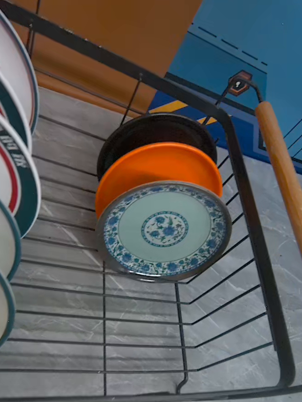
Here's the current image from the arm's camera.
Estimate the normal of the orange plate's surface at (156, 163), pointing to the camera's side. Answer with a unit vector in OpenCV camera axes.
x=0.17, y=0.50, z=-0.85
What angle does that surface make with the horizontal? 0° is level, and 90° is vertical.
68°
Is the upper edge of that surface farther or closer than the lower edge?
closer
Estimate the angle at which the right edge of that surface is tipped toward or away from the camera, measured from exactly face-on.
12° away
